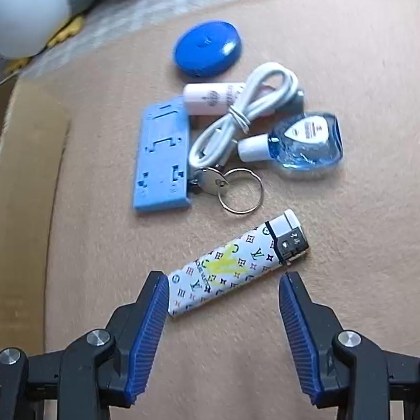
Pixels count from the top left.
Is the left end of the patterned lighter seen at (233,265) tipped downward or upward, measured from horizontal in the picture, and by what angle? 28 degrees downward.
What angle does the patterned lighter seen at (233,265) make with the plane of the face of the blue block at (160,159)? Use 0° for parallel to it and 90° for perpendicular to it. 2 degrees.
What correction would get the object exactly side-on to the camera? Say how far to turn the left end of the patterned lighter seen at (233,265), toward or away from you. Turn it 13 degrees toward me.
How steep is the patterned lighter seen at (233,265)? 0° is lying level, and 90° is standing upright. 0 degrees.
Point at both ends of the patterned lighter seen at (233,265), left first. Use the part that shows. (162,301) and (302,227)
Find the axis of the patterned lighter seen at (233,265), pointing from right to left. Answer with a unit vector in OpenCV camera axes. (-0.85, 0.49, 0.19)
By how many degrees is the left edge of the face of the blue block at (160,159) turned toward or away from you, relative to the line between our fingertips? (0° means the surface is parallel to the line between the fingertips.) 22 degrees away from me.
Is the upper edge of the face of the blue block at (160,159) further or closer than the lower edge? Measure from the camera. Further.
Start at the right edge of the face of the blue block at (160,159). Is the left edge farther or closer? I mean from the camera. Farther.
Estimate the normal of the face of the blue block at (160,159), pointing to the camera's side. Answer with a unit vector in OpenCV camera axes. (-0.41, -0.31, -0.86)
